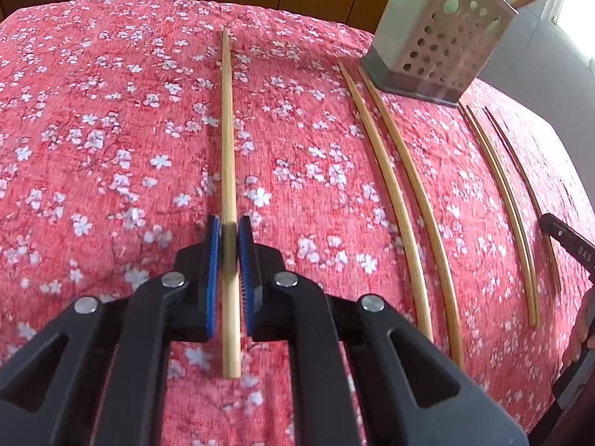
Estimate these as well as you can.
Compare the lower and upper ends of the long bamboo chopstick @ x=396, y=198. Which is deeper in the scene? upper
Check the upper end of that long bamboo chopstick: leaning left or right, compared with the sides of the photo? left
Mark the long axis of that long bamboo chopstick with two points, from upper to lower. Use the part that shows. x=338, y=61 and x=426, y=342
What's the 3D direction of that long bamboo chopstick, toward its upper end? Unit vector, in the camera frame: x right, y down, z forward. x=-0.12, y=-0.90, z=0.41
